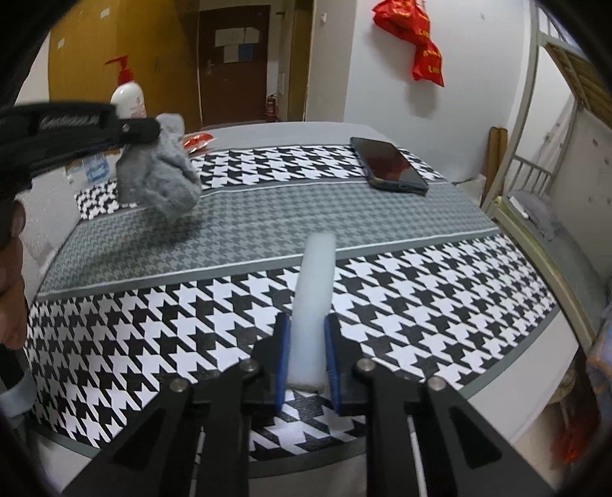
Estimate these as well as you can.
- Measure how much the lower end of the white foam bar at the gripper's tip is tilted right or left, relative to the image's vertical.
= Left by 8°.
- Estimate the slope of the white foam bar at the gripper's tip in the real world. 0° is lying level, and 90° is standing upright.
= 3°.
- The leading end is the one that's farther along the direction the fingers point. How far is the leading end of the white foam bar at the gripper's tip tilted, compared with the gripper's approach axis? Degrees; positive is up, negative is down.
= 28
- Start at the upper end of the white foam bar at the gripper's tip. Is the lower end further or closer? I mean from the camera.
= Closer.
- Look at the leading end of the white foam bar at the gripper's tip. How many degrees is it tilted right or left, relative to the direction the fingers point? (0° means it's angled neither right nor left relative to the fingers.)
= Right by 8°.
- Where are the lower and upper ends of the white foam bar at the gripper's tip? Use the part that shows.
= (x=301, y=390) and (x=322, y=231)
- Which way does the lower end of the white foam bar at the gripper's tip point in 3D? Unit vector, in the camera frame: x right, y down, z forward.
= (-0.12, 0.64, -0.76)
